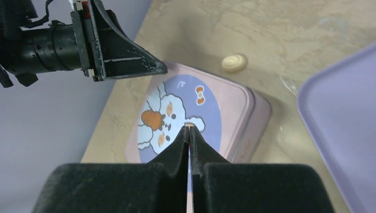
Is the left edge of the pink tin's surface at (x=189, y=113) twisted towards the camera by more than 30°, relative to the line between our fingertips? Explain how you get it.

Normal (right, down, forward): (-0.65, -0.16, -0.75)
Line between the fingertips: (1.00, 0.00, -0.02)
Result: No.

